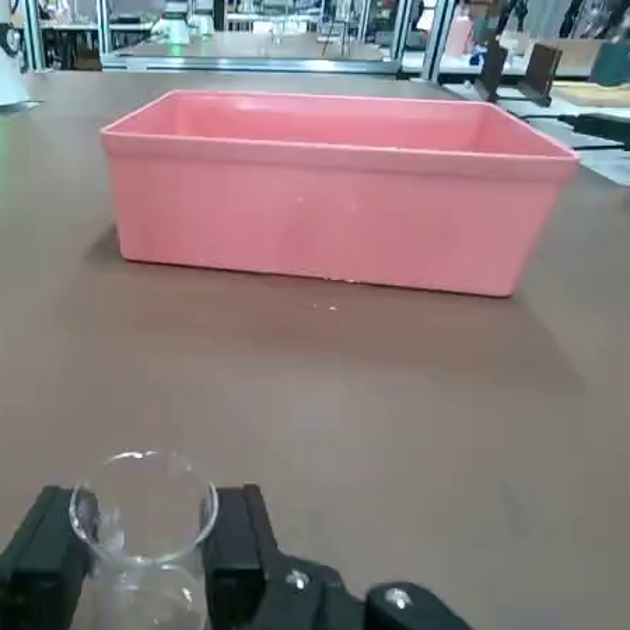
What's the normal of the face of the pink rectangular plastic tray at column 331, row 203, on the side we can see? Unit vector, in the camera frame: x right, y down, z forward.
x=-0.02, y=0.56, z=-0.83
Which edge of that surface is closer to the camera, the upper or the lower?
The upper edge
